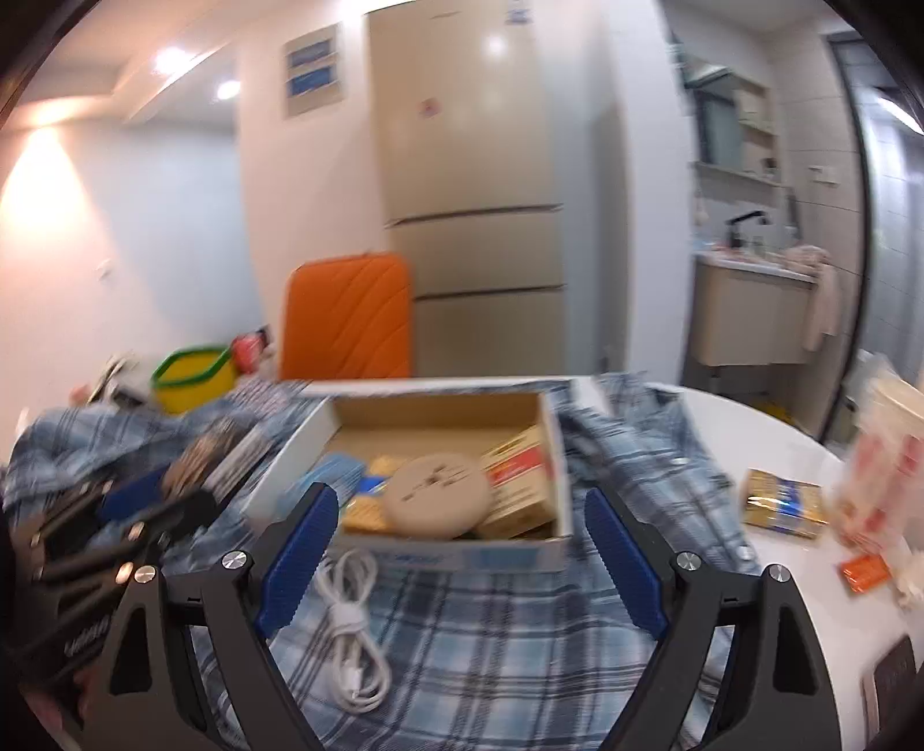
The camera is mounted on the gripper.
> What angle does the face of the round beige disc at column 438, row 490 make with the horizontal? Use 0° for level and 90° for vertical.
3°
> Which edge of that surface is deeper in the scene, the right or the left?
The left edge
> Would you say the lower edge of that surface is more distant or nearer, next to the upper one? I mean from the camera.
Nearer
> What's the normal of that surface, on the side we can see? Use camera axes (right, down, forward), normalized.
(-0.14, -0.88, -0.46)
